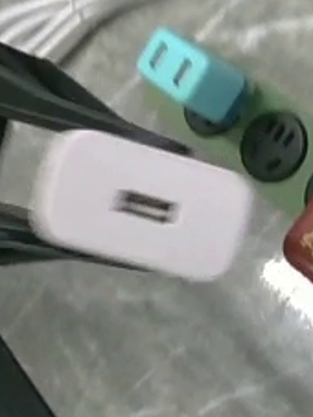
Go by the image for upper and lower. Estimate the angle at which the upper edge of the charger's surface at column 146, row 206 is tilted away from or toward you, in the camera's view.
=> 1 degree toward.
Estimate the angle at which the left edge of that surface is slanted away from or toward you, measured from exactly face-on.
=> 6 degrees toward.
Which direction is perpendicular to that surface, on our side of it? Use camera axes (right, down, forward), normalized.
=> [0.12, 0.03, -0.99]
